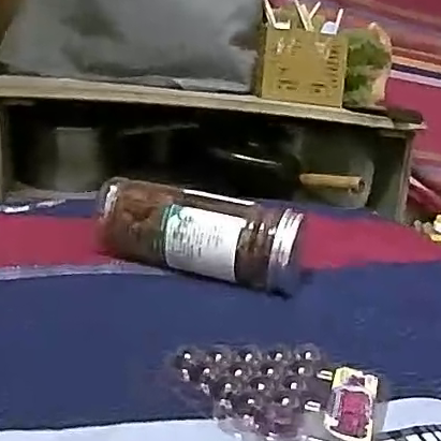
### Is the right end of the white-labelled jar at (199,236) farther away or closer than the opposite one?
closer

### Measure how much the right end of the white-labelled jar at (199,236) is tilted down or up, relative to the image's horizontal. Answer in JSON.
{"direction": "down", "degrees": 11}

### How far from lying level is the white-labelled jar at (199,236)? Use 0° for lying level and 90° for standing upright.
2°

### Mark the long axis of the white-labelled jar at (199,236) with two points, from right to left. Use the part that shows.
(303,257) and (95,216)

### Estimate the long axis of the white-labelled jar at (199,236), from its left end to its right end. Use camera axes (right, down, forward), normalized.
[0.93, 0.17, -0.33]

